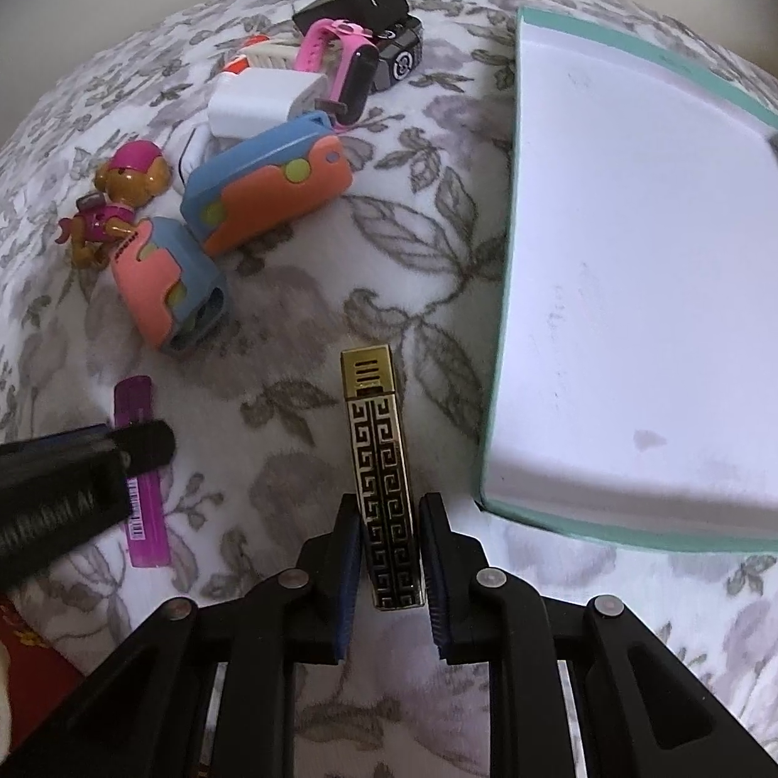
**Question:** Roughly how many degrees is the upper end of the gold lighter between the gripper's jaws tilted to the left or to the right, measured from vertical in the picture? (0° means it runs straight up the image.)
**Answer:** 8 deg to the left

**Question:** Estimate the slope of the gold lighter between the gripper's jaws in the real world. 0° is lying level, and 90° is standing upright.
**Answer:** 2 deg

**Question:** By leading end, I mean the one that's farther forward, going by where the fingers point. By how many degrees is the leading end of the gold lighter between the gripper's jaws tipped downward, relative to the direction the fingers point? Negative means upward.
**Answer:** -66

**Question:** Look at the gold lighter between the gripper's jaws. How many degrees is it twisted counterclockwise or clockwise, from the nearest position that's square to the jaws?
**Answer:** 8 deg counterclockwise

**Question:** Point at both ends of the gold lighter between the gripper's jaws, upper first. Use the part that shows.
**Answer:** <365, 347> and <400, 608>

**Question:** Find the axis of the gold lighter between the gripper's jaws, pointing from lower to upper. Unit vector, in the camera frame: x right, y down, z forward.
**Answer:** [-0.13, -0.97, 0.19]

